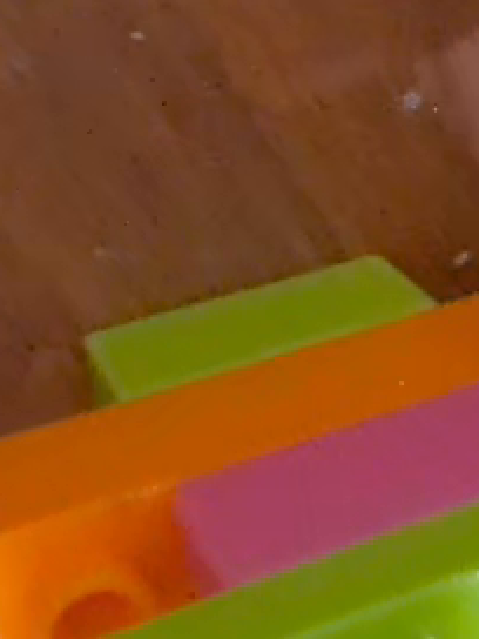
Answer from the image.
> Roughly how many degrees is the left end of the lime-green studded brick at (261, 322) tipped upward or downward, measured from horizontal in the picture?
16 degrees downward
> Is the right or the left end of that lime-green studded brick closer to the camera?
The left end
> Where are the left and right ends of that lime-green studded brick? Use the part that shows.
(90, 372) and (423, 274)
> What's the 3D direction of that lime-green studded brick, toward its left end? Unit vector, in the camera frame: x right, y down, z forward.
[-0.95, 0.27, -0.13]
